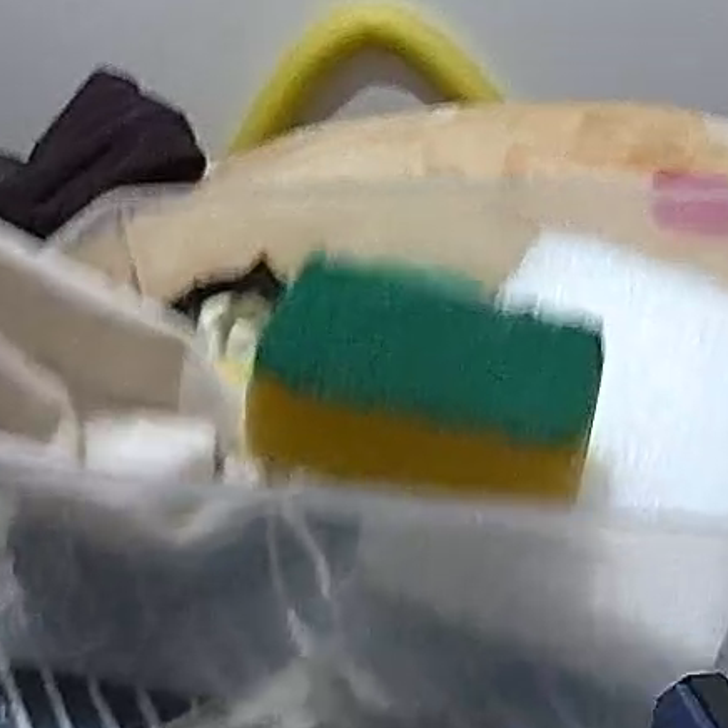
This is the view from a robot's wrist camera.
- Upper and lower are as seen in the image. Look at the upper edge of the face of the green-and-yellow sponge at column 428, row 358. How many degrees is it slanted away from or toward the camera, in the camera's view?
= Away by 43°.
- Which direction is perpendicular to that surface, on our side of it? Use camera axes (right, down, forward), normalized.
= (-0.02, -0.68, -0.73)
